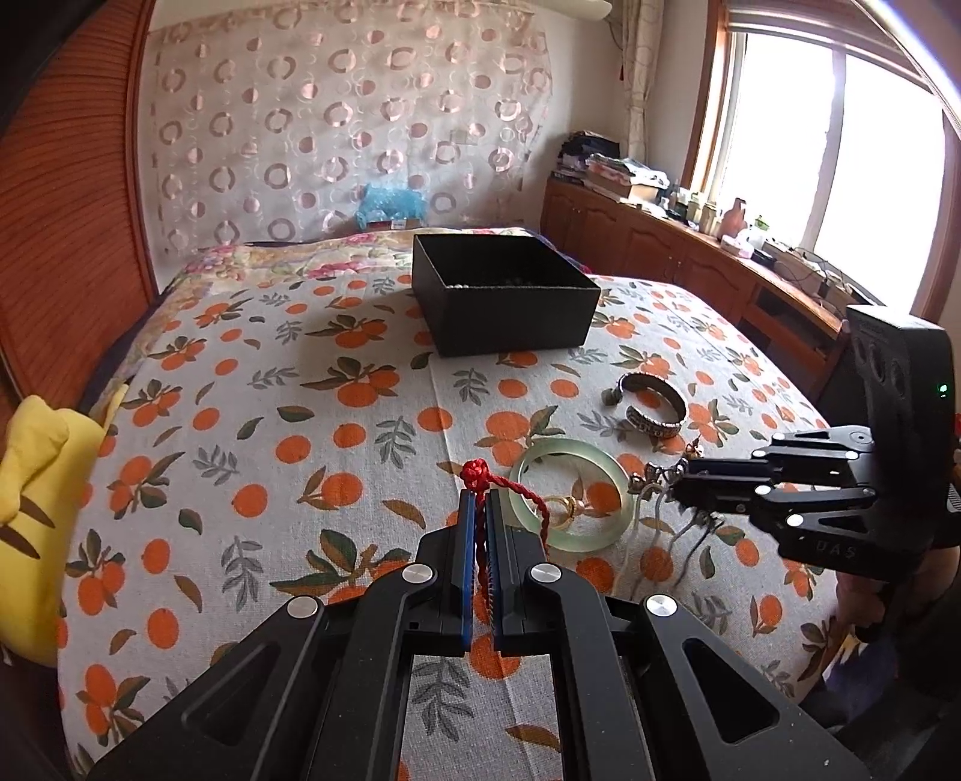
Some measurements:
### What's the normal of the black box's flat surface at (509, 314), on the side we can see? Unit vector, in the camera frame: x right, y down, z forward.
[0.31, 0.66, -0.69]

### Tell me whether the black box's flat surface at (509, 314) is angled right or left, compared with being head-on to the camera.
right

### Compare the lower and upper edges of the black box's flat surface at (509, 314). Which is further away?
lower

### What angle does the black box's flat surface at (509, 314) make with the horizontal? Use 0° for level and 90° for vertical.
89 degrees

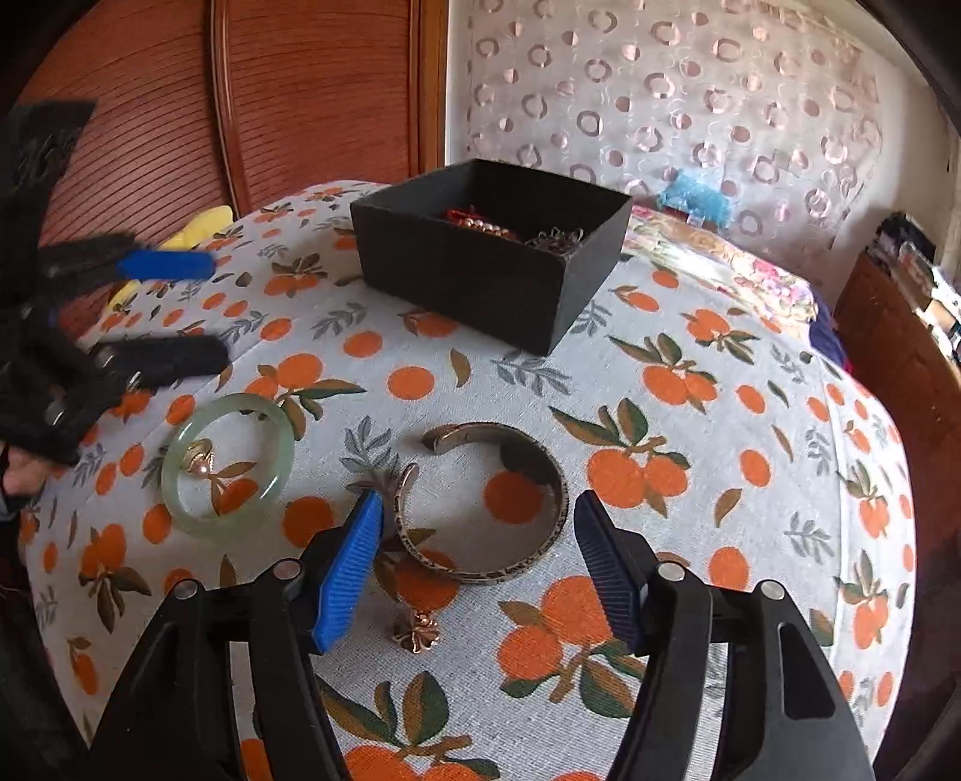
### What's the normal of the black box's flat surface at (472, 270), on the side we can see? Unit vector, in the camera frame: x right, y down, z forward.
[-0.54, 0.63, -0.56]

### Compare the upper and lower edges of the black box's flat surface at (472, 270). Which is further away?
lower

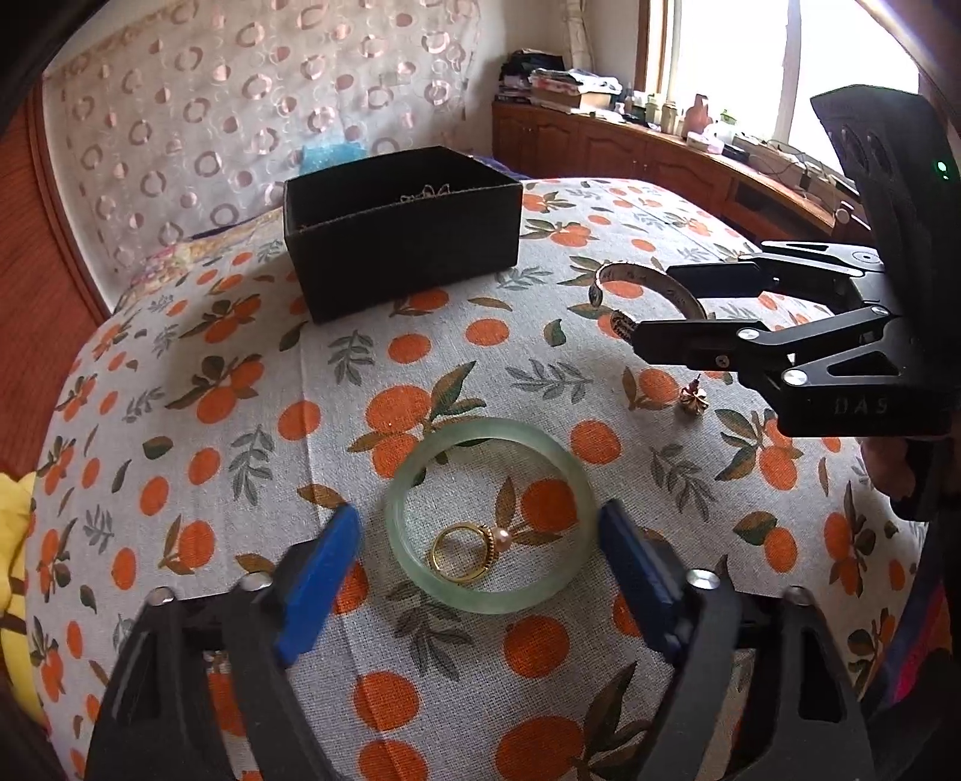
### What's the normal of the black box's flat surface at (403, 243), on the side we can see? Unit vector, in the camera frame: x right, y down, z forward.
[0.44, 0.70, -0.56]

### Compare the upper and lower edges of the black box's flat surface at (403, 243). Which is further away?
lower

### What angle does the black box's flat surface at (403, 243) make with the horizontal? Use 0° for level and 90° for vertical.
89 degrees

